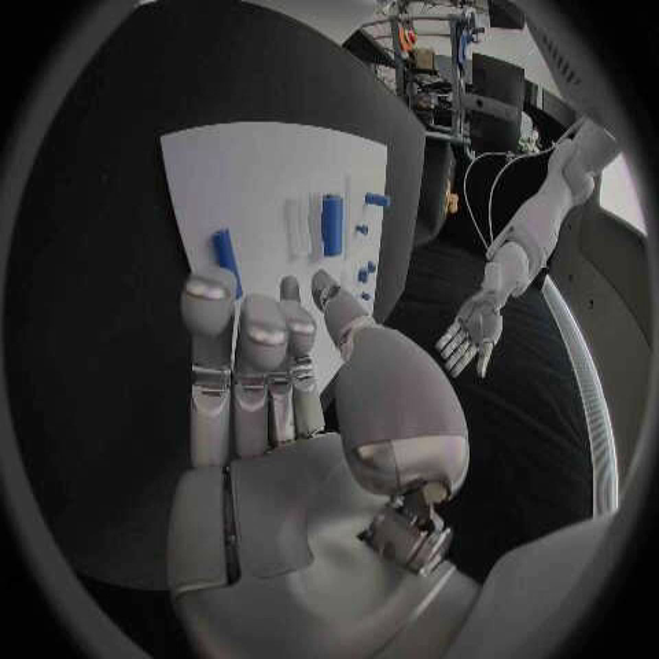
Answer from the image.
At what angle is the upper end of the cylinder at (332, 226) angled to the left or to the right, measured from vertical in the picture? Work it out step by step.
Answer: Ends: upper (333, 195); lower (332, 256)
Result: 1° to the right.
